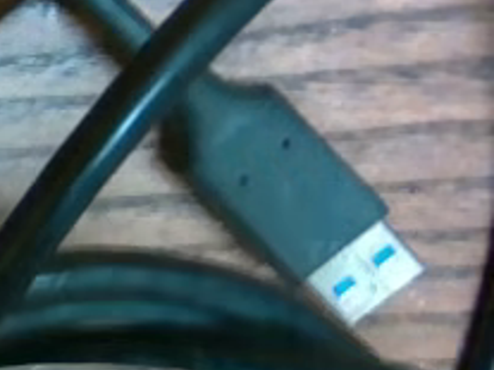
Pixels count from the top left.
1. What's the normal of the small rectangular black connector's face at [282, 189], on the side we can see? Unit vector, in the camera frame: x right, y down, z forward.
(0.51, 0.18, -0.84)
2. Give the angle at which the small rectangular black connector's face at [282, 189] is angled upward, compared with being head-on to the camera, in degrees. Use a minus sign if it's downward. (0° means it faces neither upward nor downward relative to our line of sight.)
-13
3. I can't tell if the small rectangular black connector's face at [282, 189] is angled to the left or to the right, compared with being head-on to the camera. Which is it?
to the right
